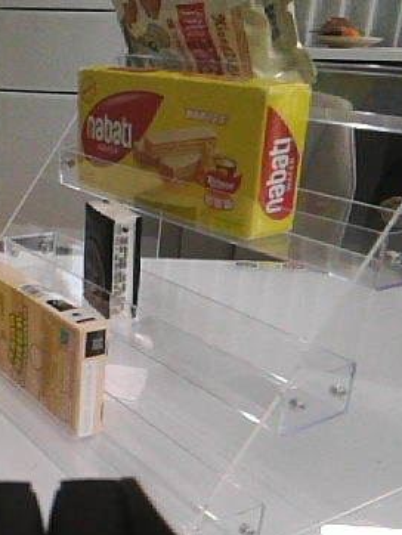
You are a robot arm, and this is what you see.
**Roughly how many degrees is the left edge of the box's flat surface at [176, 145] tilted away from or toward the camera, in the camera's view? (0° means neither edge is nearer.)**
away by 50°

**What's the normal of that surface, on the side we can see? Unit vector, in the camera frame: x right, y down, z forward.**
(-0.75, 0.15, -0.65)

